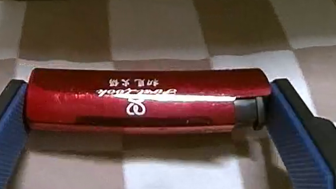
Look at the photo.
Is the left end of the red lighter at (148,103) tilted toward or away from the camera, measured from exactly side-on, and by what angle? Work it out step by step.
Ends: left (25,100); right (271,98)
Axis, right to left (right, down, forward): [-1.00, 0.01, -0.09]
Result: 2 deg toward the camera
